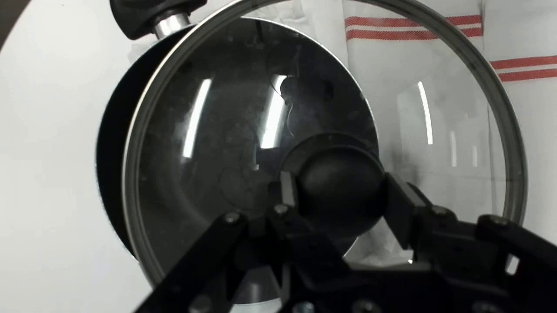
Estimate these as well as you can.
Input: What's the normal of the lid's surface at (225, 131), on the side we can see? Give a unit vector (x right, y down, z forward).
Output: [0.04, 0.04, -1.00]
